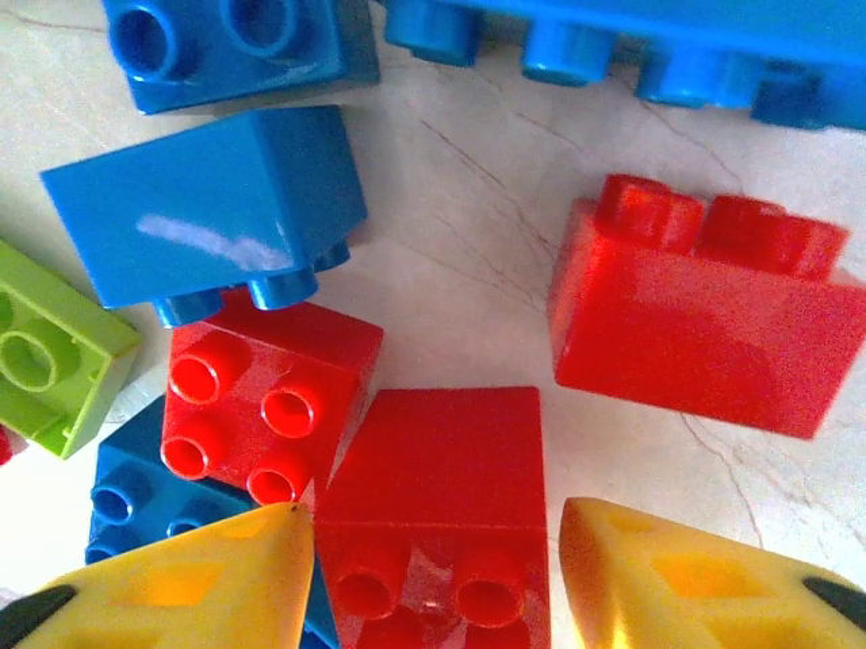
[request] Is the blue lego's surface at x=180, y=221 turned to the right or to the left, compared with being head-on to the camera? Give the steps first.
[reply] Normal (right, down, forward): x=-0.14, y=0.37, z=-0.92
Result: left
